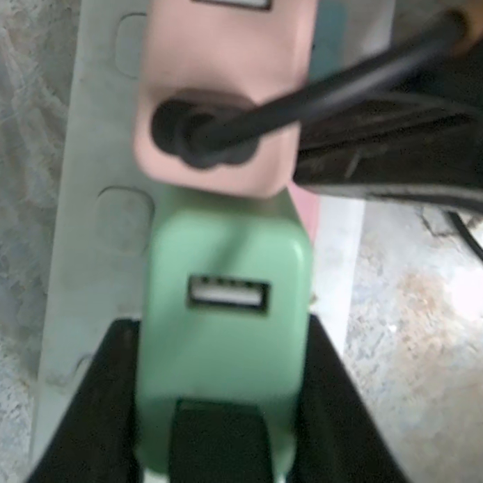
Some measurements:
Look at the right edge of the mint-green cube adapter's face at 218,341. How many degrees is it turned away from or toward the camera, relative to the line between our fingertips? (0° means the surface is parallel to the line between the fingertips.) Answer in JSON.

{"direction": "none", "degrees": 0}

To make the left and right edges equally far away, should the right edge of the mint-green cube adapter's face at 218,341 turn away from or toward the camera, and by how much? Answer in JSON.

{"turn": "none", "degrees": 0}

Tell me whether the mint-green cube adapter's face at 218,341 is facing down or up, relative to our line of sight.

down

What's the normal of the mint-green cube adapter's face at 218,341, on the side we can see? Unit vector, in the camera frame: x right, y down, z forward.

[0.05, 0.38, -0.92]

